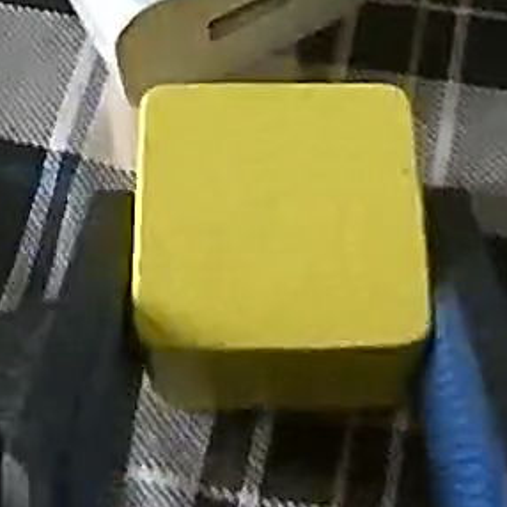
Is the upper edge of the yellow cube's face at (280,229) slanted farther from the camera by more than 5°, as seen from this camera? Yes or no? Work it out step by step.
Normal (right, down, forward): [-0.01, -0.30, -0.95]
Result: Yes.
